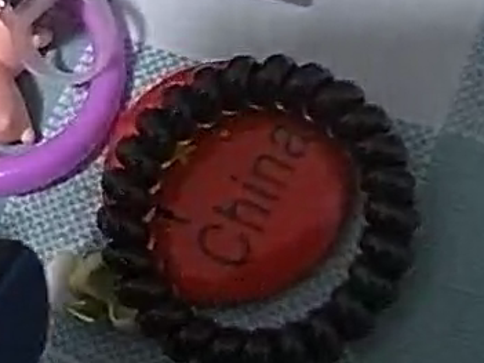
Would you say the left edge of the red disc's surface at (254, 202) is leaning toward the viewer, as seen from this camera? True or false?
False.
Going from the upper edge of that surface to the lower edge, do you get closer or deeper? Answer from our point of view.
Closer.
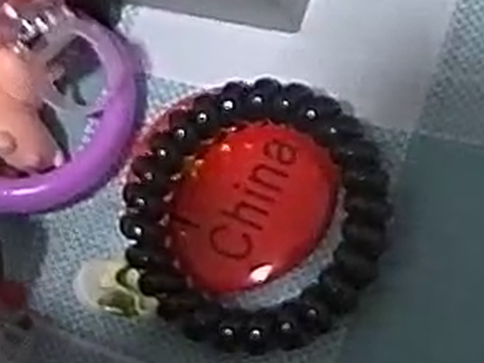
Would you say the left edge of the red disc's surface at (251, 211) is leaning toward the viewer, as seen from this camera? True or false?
False.
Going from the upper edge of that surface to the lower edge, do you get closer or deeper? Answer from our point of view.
Closer.
